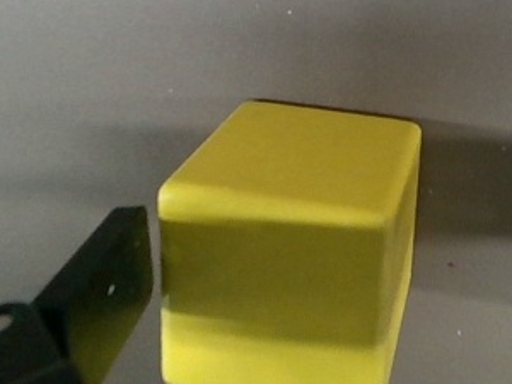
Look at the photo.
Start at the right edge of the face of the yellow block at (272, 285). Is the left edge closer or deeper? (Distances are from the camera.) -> Deeper
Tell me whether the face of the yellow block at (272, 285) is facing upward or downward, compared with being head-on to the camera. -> Downward
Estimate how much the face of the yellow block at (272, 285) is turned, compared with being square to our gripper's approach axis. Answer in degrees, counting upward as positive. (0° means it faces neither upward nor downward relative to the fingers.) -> -2
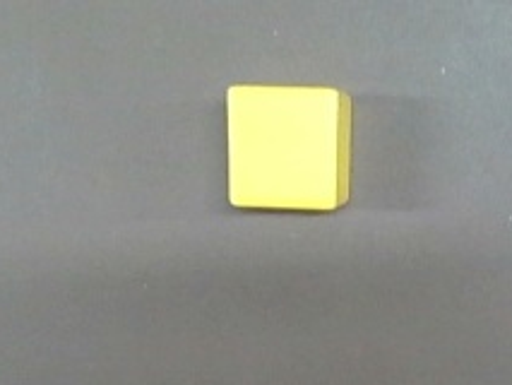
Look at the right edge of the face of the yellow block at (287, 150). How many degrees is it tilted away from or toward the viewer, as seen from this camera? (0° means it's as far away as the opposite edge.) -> Toward the viewer by 12 degrees
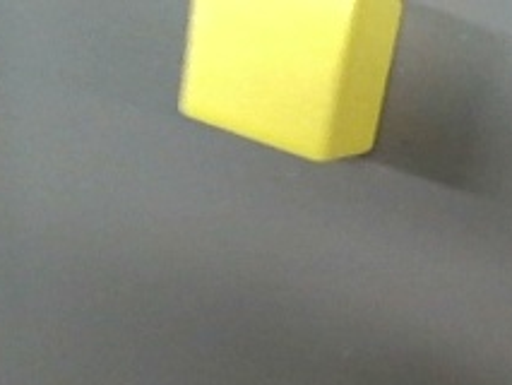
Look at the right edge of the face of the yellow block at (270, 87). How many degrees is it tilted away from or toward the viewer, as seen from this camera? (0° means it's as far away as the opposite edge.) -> Toward the viewer by 25 degrees
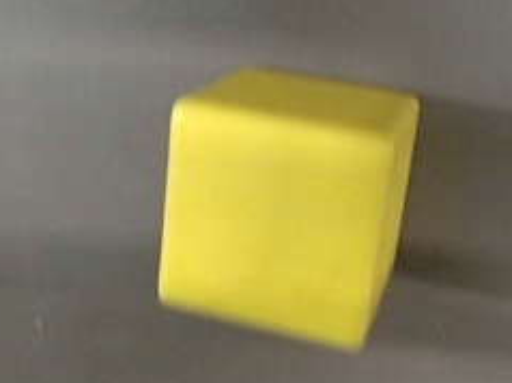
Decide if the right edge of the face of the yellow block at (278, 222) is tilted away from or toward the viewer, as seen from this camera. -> Toward the viewer
